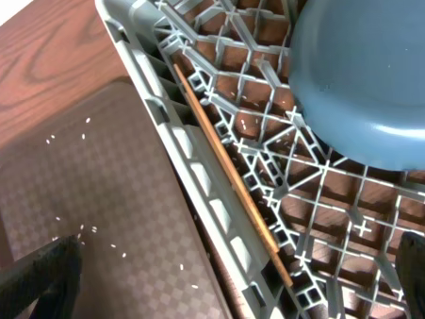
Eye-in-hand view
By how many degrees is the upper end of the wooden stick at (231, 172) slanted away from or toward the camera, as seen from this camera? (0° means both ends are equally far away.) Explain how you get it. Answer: Ends: upper (173, 65); lower (292, 285)
Axis, lower to upper (right, down, forward): (-0.46, -0.86, 0.22)
Result: away from the camera by 10°
